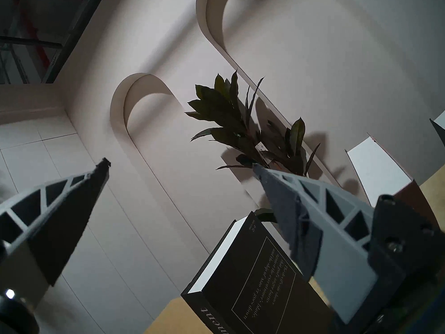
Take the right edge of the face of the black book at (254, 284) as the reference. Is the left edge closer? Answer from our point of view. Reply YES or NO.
YES
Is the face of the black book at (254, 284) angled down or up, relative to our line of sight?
Up
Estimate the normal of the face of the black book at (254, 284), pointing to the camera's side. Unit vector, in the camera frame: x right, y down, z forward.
(0.68, -0.48, -0.56)
